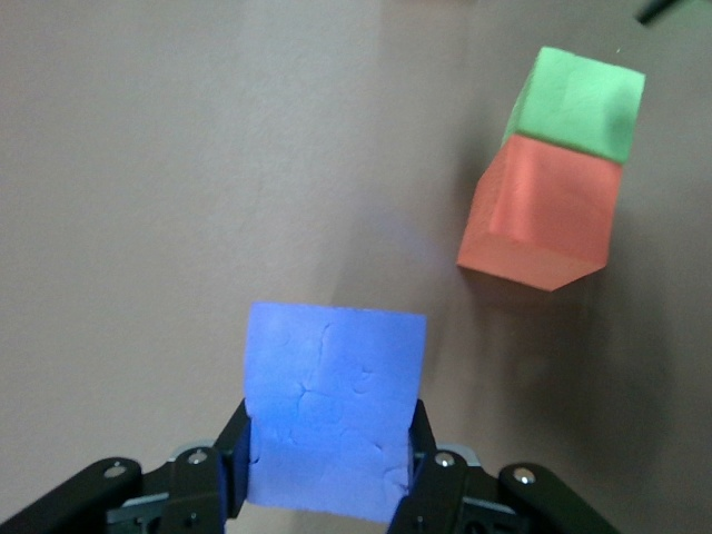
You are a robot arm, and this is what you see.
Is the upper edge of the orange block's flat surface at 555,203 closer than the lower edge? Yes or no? No.
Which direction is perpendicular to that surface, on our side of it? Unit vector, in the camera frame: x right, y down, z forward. (0.06, -0.25, -0.97)
